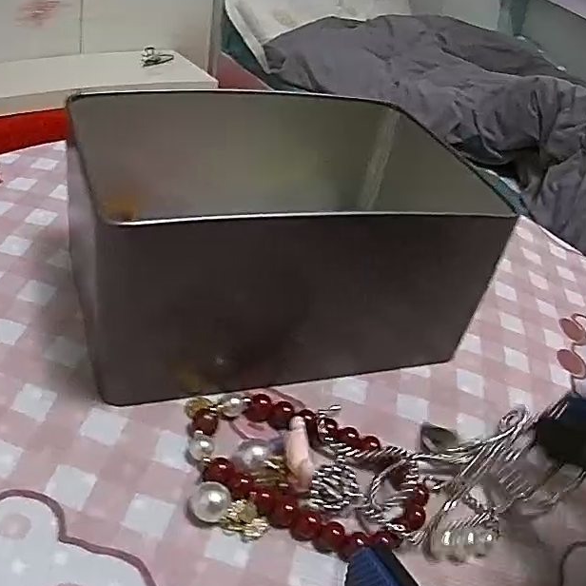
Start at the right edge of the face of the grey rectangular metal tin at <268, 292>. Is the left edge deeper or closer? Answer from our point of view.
closer

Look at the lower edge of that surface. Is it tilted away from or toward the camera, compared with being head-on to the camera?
away

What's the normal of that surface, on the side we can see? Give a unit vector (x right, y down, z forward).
x=0.37, y=0.63, z=-0.68

